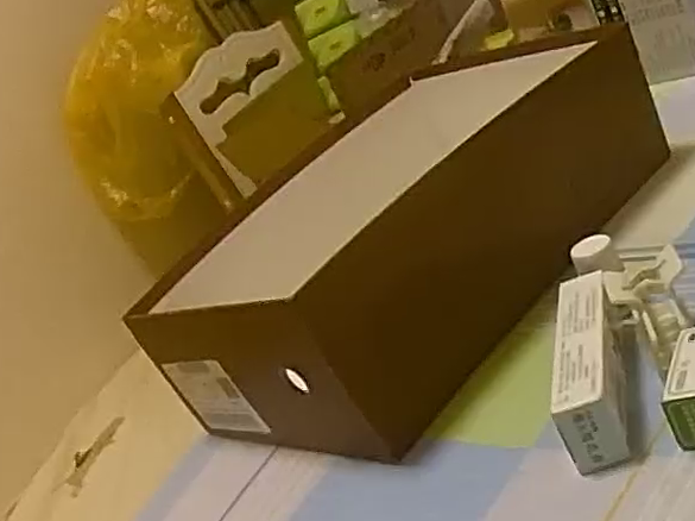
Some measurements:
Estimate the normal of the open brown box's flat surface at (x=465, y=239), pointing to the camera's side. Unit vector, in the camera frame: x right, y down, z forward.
x=0.59, y=-0.03, z=-0.81
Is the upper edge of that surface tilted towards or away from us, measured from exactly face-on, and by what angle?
away by 2 degrees
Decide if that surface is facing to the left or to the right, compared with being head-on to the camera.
right
